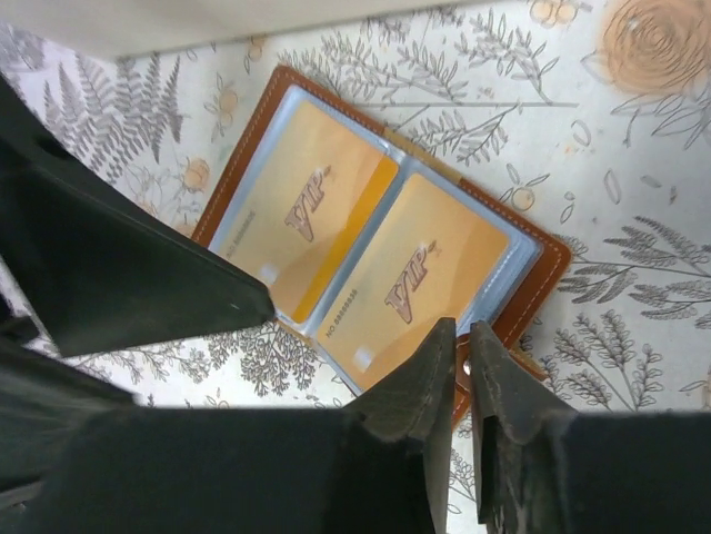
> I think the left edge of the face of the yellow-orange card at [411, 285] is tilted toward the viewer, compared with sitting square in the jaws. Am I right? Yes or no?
No
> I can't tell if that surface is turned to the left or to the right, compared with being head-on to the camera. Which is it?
Left
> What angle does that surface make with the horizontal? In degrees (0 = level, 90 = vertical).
2°
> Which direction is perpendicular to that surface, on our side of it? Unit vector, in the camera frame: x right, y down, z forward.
(-0.59, -0.06, -0.80)
